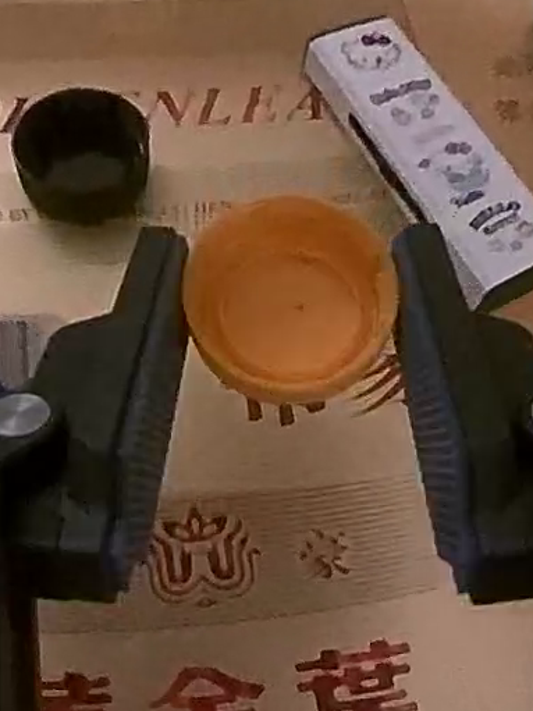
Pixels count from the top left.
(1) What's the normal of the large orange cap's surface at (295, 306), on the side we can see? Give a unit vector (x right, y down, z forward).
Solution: [0.04, -0.05, -1.00]
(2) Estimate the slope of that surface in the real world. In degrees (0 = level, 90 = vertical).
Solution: 17 deg
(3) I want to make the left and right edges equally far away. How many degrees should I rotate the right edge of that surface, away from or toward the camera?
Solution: turn it toward the camera by 4 deg
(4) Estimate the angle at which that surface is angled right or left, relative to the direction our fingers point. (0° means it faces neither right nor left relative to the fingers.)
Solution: right by 5 deg
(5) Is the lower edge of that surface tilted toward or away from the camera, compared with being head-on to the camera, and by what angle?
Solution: toward the camera by 6 deg
